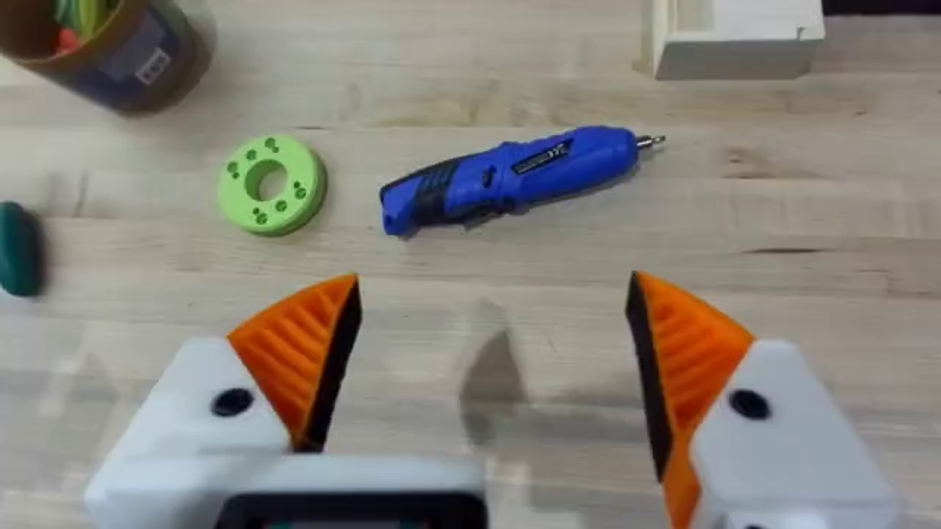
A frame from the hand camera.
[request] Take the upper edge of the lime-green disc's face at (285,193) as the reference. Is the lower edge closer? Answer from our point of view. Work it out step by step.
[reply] Normal (right, down, forward): [-0.14, -0.24, -0.96]
Result: Yes
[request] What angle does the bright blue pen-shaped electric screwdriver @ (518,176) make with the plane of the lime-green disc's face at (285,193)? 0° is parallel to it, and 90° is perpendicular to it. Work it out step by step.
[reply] Ends: left (380,212); right (665,139)
Axis, right to left (right, down, forward): [-0.96, 0.23, 0.13]
Other normal: [-0.14, -0.24, -0.96]
Result: 2°
